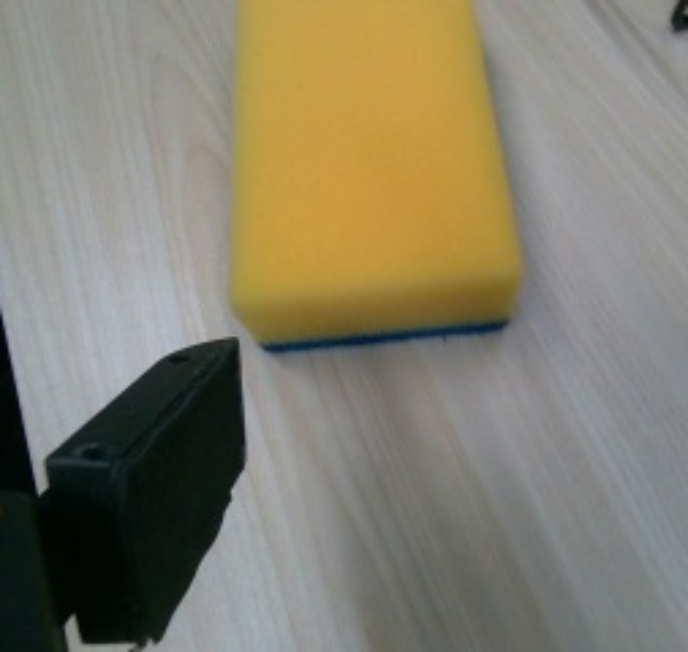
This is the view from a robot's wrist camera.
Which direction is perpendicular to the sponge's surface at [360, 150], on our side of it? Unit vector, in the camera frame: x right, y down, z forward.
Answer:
(-0.13, -0.35, -0.93)
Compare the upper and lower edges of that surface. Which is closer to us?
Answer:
lower
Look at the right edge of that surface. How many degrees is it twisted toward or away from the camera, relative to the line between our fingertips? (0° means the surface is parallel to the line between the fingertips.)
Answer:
2 degrees toward
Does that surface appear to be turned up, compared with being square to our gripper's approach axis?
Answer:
yes
